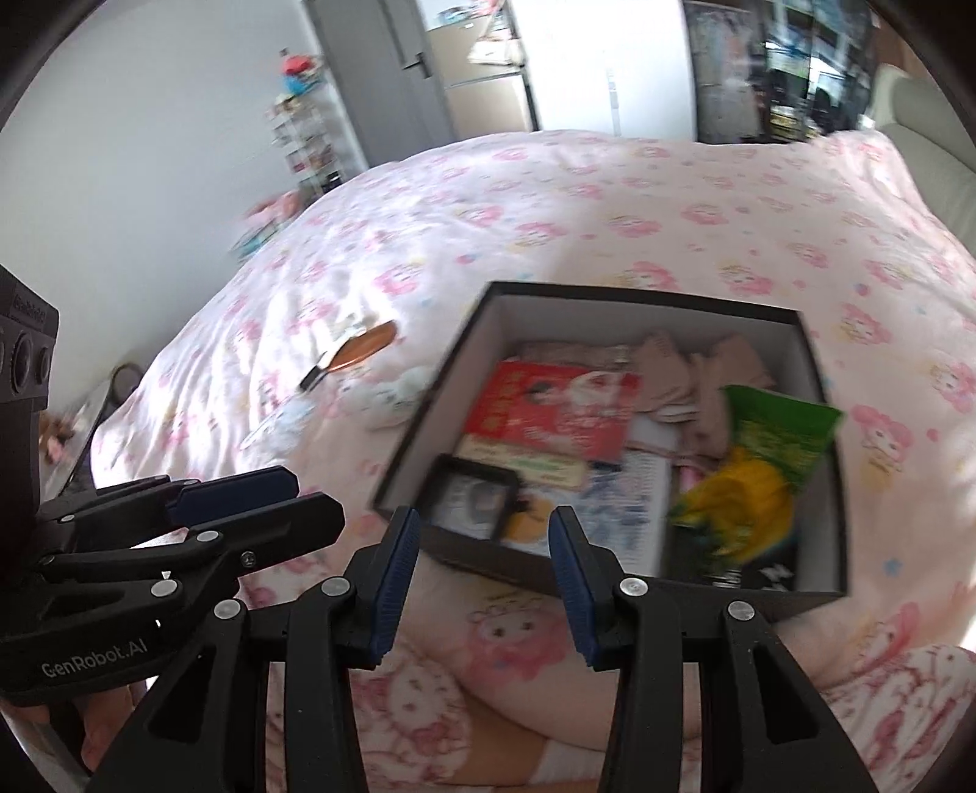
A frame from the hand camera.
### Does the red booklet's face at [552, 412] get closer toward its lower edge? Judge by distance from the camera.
Yes.

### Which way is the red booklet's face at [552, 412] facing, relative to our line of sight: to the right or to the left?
To the left.

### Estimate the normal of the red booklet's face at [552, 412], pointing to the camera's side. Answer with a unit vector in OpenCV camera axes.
(-0.29, -0.65, -0.70)

